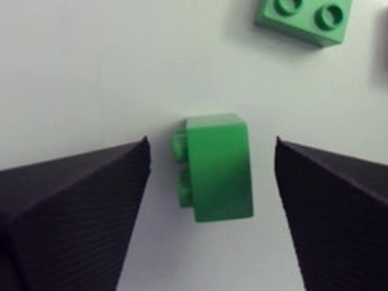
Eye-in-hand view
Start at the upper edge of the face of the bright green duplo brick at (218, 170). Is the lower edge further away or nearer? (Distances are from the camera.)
Further away.

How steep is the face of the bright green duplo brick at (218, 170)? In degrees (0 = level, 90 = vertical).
3°.

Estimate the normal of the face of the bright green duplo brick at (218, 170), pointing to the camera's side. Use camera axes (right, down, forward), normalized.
(0.05, 0.21, -0.98)

